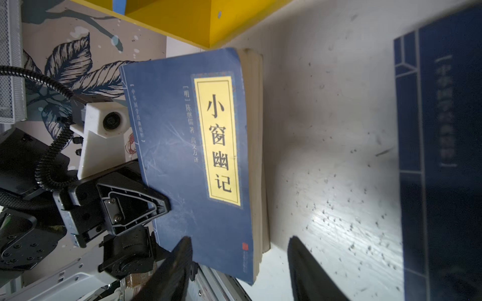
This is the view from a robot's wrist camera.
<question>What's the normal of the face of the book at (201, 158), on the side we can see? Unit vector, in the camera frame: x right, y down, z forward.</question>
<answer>[-0.42, 0.34, -0.84]</answer>
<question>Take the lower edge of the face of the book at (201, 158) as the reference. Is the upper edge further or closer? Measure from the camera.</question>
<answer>closer</answer>
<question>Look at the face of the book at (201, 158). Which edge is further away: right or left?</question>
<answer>left</answer>
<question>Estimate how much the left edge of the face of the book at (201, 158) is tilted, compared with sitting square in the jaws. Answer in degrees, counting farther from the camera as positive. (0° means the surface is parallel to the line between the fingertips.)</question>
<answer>26</answer>
